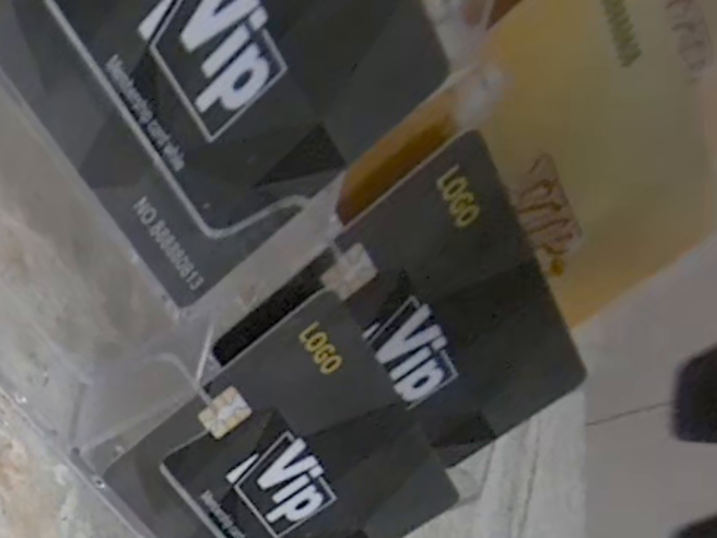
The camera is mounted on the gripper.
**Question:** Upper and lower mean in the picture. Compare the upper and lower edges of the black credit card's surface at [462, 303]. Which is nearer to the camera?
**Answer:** the upper edge

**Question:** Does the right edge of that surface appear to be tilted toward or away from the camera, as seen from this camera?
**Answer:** away from the camera

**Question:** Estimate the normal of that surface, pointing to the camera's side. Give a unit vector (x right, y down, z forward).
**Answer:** [0.67, 0.19, -0.72]

